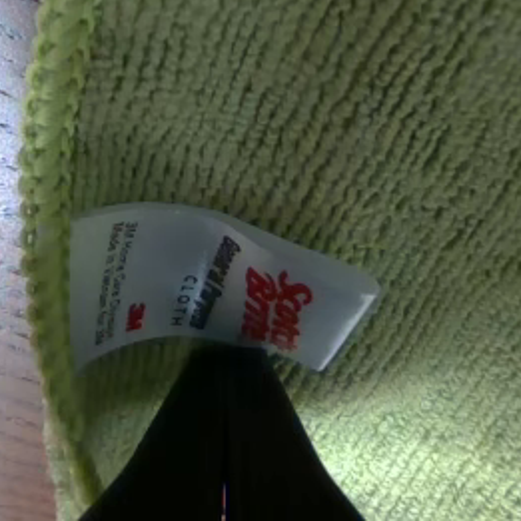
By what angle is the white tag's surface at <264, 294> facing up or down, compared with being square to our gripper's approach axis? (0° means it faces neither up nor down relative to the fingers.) down by 5°
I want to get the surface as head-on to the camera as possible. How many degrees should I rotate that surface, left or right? turn it left by 1°
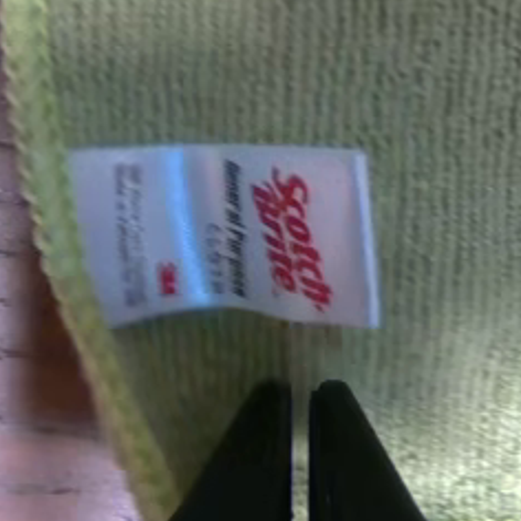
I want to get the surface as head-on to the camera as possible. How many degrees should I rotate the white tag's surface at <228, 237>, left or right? turn it left by 1°
